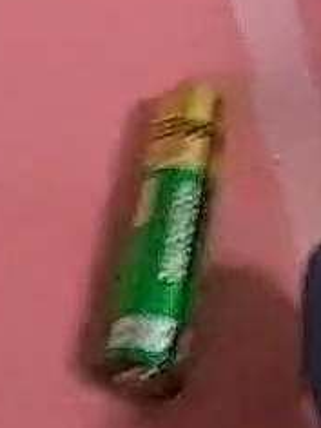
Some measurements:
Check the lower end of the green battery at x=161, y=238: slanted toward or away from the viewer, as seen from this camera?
toward
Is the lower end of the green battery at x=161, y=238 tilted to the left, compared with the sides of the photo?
yes
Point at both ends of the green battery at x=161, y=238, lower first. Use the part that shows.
x=127, y=395 and x=192, y=80
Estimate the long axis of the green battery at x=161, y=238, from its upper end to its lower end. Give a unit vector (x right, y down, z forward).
x=-0.17, y=0.84, z=-0.52
